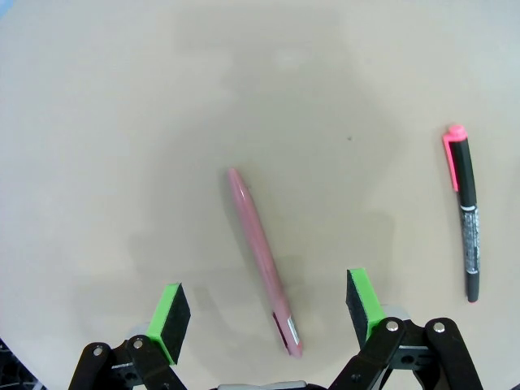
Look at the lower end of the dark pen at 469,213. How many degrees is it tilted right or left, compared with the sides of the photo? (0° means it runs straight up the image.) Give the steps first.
Ends: lower 473,301; upper 452,125
Result: 7° right.

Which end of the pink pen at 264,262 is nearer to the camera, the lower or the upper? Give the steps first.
Ends: lower 297,357; upper 233,167
Axis, upper to lower (right, down, forward): [0.28, 0.91, 0.31]
Result: The upper end.

